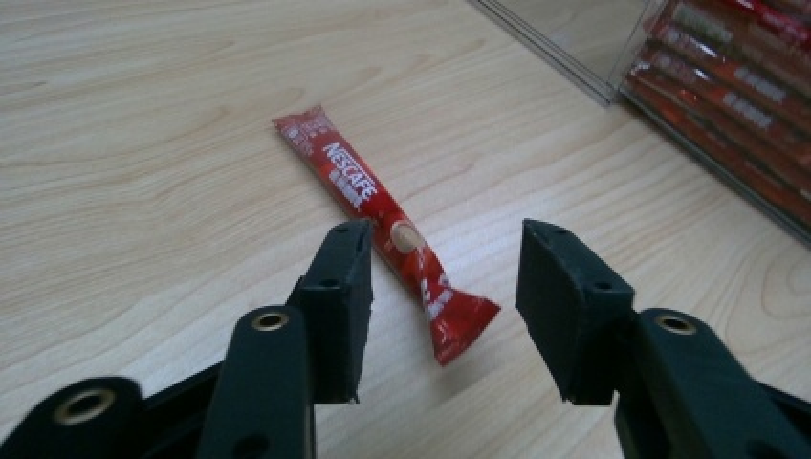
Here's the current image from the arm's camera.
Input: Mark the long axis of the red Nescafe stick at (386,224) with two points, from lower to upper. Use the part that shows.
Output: (476,340) and (294,105)
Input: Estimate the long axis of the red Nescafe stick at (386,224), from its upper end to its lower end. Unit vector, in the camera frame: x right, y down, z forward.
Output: (0.55, 0.69, -0.47)
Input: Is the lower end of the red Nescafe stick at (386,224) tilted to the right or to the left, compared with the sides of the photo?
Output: right
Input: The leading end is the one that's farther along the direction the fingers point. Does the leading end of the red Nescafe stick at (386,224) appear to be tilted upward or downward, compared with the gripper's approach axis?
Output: up
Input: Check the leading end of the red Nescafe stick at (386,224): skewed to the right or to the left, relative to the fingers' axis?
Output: left
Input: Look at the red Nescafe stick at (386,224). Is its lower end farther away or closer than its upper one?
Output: closer
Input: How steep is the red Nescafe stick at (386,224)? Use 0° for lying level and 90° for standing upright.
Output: 1°
